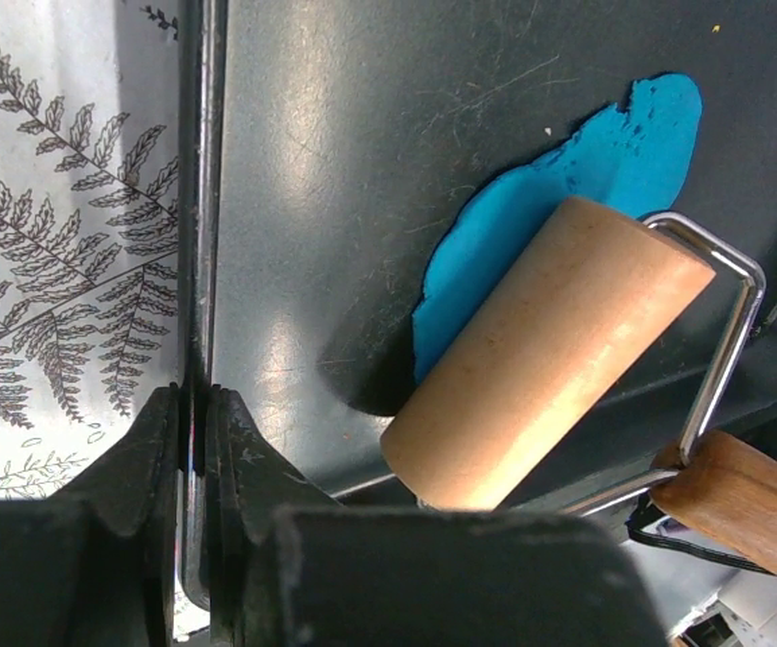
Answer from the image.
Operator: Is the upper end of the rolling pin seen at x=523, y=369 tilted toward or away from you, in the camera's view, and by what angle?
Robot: 7 deg toward
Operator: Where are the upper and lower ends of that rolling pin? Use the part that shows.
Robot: x=649, y=226 and x=413, y=493
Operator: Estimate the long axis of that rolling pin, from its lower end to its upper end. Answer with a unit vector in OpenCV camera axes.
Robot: x=0.58, y=-0.80, z=-0.18
